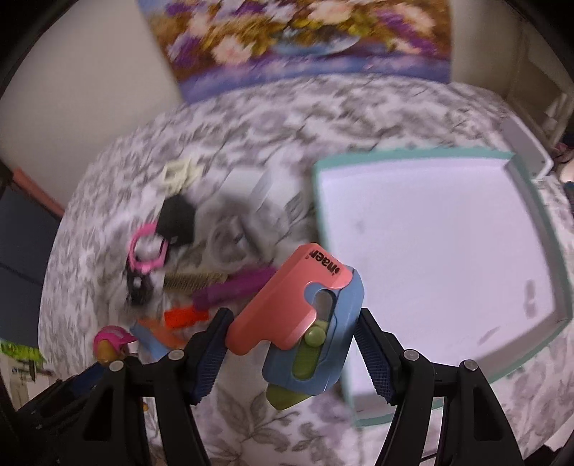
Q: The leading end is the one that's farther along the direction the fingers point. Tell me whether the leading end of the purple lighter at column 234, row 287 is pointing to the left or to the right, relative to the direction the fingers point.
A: Right
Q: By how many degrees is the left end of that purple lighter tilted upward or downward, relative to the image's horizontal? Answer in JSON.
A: {"direction": "down", "degrees": 22}
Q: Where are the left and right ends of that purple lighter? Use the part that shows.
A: column 193, row 304 and column 276, row 270
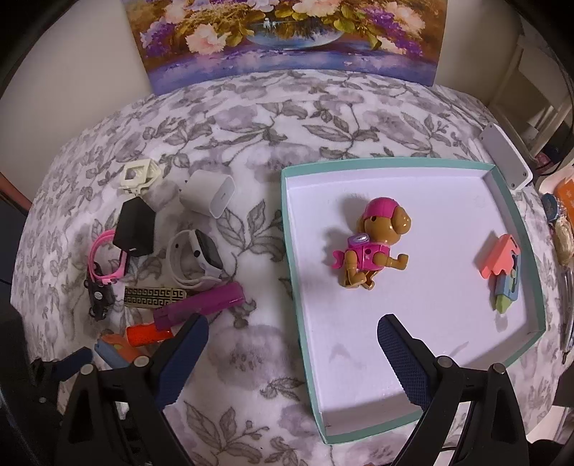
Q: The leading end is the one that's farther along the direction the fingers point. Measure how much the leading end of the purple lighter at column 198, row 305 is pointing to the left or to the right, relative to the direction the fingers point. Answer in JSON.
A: {"direction": "right", "degrees": 64}
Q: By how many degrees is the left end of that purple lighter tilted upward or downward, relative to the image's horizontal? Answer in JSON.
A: {"direction": "down", "degrees": 20}
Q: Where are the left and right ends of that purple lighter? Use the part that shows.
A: column 153, row 321 and column 242, row 289
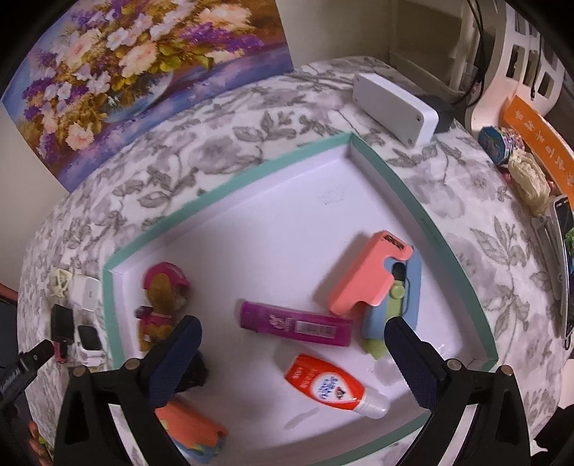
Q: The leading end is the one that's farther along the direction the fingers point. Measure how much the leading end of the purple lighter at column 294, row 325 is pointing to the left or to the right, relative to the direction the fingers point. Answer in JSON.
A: {"direction": "left", "degrees": 75}
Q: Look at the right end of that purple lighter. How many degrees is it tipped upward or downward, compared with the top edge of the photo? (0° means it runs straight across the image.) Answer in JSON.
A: {"direction": "down", "degrees": 12}
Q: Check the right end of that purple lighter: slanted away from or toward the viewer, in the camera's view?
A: Toward
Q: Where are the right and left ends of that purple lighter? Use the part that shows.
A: column 351, row 335 and column 238, row 311
